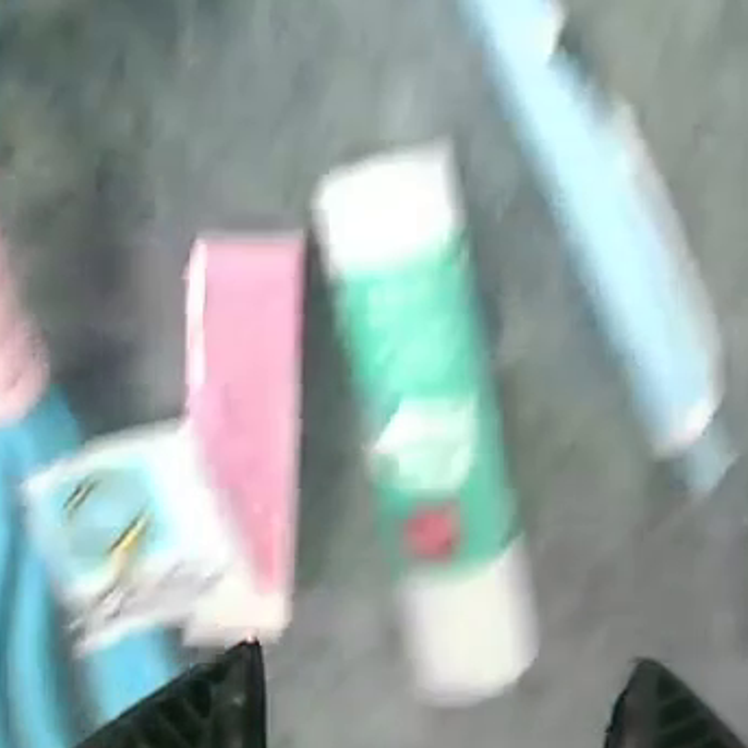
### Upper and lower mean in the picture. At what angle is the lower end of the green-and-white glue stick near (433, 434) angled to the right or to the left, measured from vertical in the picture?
To the right by 12°.

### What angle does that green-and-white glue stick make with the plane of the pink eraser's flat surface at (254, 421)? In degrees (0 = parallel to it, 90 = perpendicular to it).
0°.

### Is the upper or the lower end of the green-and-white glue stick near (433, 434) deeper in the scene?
The lower end.

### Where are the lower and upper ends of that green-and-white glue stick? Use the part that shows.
(490, 699) and (374, 157)

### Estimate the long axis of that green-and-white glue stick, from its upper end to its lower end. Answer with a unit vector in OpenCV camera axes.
(0.22, 0.96, 0.17)

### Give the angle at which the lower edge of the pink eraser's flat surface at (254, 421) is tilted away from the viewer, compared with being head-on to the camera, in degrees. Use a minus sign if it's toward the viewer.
11

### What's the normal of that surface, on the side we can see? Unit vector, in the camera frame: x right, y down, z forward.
(0.09, 0.15, -0.98)

